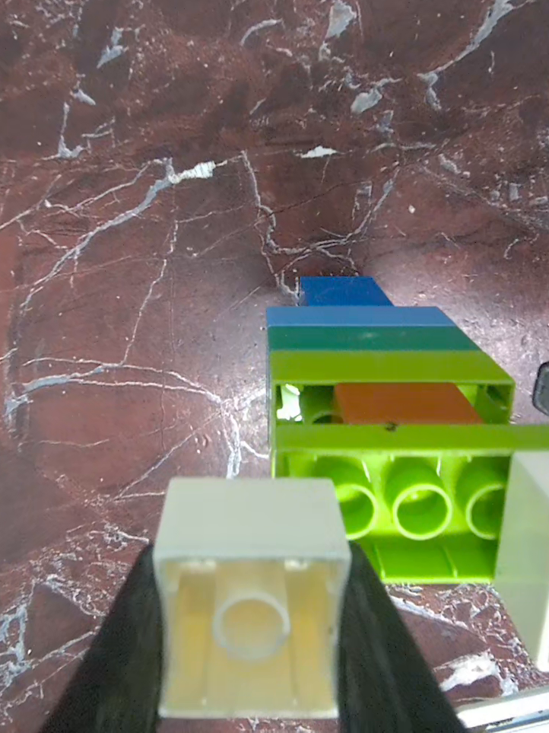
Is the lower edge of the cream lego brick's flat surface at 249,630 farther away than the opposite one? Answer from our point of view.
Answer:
yes
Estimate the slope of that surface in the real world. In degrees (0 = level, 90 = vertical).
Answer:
6°
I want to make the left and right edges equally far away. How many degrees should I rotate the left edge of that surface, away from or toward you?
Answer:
0°
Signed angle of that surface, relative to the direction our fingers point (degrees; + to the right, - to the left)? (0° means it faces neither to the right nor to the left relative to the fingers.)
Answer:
0
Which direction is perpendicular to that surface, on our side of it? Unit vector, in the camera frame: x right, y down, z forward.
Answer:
[0.05, 0.30, -0.95]
